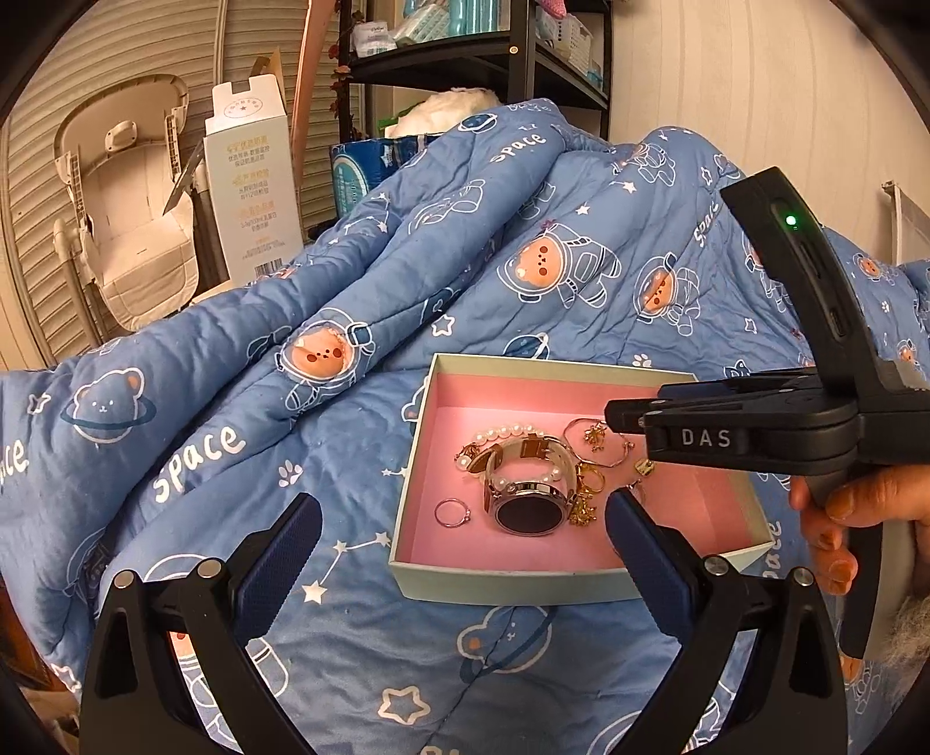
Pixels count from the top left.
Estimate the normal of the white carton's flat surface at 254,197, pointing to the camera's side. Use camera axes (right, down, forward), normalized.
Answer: [0.63, 0.49, -0.61]
